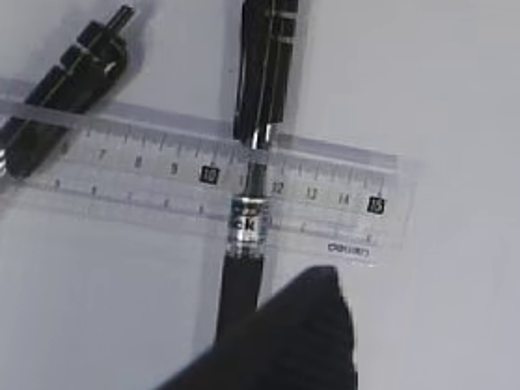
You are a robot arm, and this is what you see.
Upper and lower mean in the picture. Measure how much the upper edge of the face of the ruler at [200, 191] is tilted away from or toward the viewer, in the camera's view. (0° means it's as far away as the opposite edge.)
toward by 23 degrees
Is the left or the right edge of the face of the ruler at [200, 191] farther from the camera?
left
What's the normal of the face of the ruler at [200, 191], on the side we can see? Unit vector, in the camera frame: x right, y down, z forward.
x=-0.19, y=0.38, z=-0.90
